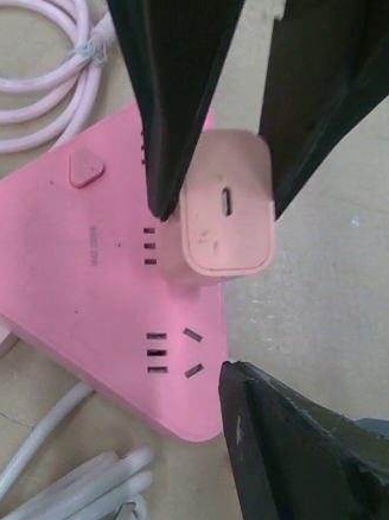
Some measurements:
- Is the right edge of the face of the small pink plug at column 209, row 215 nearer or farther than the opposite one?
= farther
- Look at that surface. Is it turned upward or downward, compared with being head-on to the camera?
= upward
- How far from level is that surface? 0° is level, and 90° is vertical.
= 8 deg
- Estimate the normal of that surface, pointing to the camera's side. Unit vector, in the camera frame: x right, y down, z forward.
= (0.21, -0.10, -0.97)
